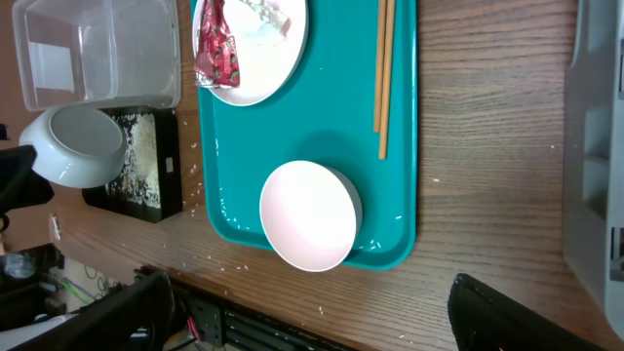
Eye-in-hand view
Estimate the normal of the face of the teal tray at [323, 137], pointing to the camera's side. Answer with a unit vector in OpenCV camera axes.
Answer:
x=-0.53, y=0.13, z=-0.84
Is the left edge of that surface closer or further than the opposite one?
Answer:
further
